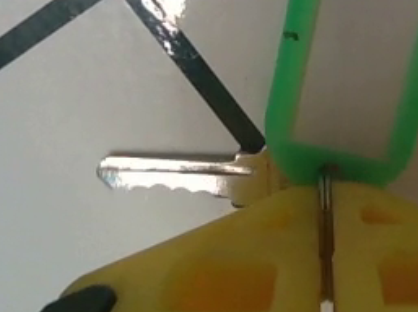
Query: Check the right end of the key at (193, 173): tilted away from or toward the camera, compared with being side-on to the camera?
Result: toward the camera
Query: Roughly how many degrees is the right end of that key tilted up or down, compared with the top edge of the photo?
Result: 5 degrees down
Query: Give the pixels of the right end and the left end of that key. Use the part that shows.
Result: (285, 181) and (98, 166)
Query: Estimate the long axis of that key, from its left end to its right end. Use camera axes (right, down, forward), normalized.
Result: x=0.98, y=0.09, z=-0.18
